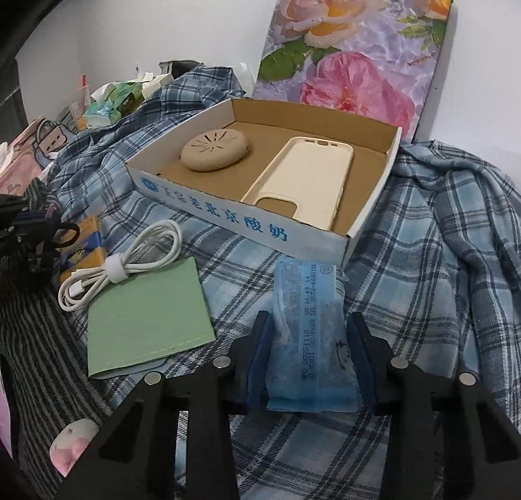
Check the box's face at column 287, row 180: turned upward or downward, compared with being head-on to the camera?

Up

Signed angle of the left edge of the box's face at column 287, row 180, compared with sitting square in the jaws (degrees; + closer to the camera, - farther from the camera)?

0

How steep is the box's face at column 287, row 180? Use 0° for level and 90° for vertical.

4 degrees

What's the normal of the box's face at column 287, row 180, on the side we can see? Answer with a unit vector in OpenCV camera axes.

(-0.15, -0.59, -0.79)

